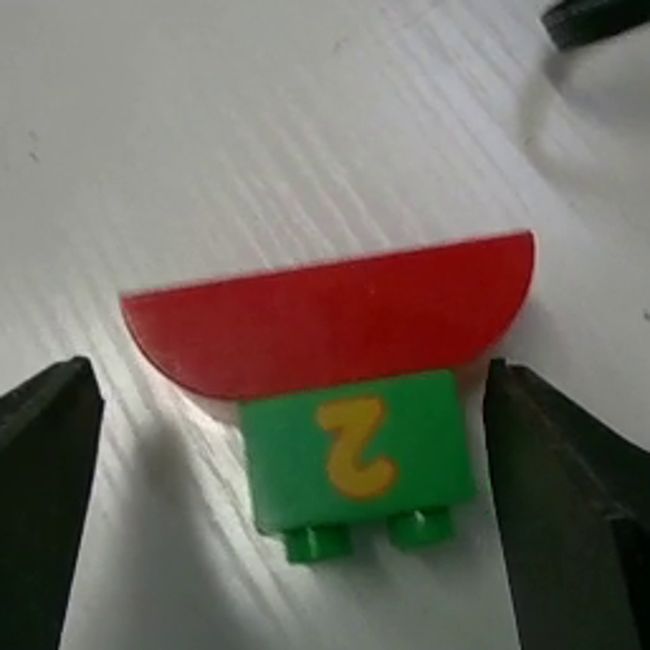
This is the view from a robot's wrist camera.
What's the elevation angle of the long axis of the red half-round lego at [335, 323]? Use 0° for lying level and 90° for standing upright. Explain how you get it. Ends: right [541, 292]; left [129, 353]
Axis, left to right (right, down, forward): [0.99, -0.15, 0.01]
Up: [-0.05, -0.24, -0.97]
Result: 1°.
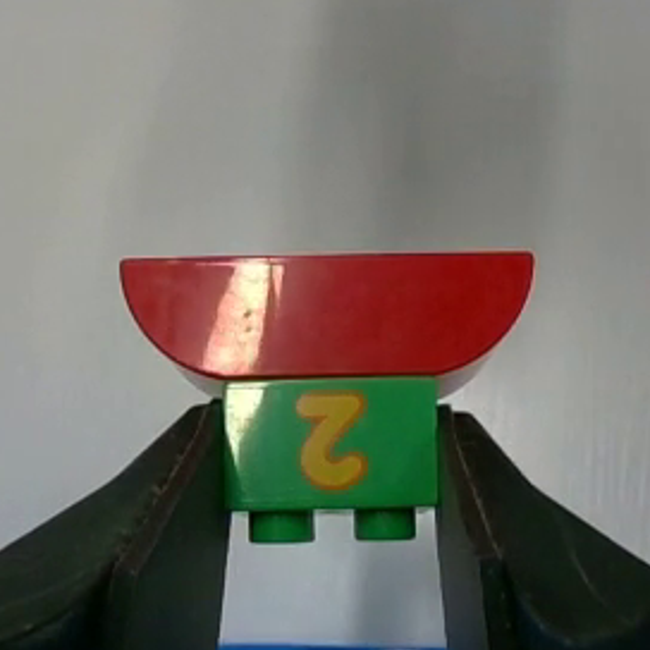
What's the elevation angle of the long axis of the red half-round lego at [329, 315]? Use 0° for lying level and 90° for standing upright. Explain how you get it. Ends: right [531, 317]; left [123, 314]
Axis, left to right (right, down, forward): [1.00, 0.01, -0.02]
Up: [-0.13, -0.31, -0.94]
Result: 7°.
